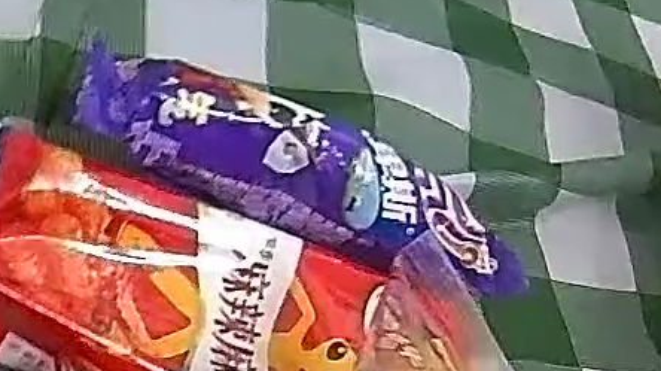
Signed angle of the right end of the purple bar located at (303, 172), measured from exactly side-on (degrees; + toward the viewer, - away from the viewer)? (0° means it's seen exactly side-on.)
-25

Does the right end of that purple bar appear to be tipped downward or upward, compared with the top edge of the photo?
down

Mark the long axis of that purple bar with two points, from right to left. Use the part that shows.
(528, 269) and (72, 86)

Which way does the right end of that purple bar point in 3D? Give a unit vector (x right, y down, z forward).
[0.84, 0.32, 0.43]

